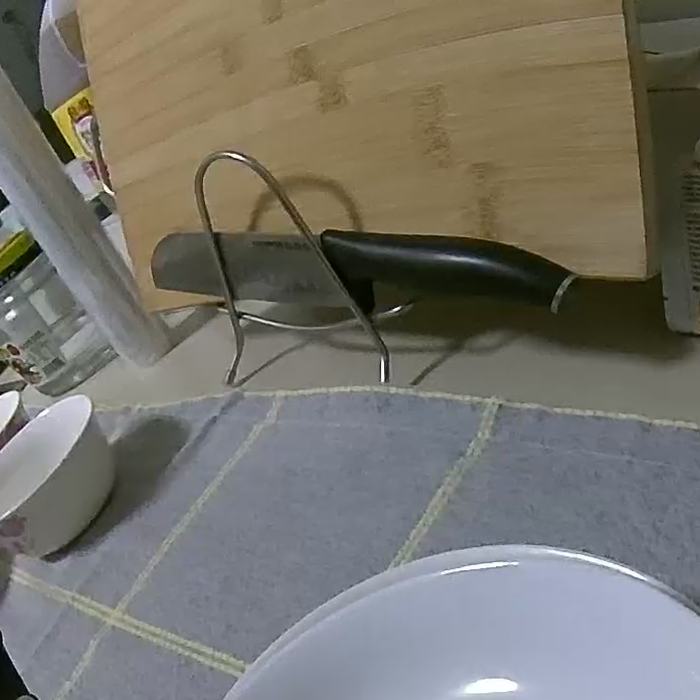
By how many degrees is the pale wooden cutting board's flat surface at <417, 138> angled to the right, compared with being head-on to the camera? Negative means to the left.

-36

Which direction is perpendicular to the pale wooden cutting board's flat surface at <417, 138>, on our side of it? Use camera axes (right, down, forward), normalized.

[-0.63, 0.32, -0.71]

